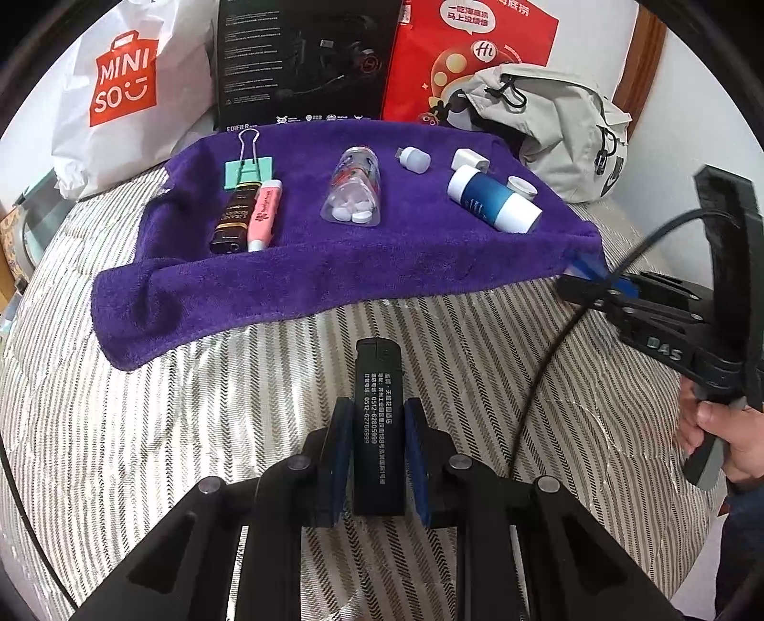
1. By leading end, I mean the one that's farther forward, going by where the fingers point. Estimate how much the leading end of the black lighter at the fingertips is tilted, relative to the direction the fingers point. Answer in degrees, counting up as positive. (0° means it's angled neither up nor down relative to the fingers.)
45
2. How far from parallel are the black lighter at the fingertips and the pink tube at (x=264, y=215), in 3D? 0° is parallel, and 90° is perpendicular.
8°
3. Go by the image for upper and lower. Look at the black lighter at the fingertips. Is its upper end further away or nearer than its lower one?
further away
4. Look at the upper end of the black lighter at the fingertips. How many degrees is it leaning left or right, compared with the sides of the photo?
0°
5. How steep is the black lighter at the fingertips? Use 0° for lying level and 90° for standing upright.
4°
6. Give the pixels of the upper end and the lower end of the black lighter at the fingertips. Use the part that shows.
(x=378, y=337) and (x=378, y=516)
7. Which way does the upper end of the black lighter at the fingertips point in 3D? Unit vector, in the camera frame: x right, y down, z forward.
(-0.01, -0.83, 0.55)
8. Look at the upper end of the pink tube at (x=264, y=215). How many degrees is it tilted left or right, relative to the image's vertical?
right by 13°
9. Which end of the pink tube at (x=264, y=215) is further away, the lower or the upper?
the upper end
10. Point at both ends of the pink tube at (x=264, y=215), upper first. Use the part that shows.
(x=273, y=179) and (x=256, y=253)
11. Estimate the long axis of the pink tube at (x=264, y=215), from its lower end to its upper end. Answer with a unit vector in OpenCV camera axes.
(-0.14, -0.82, 0.56)
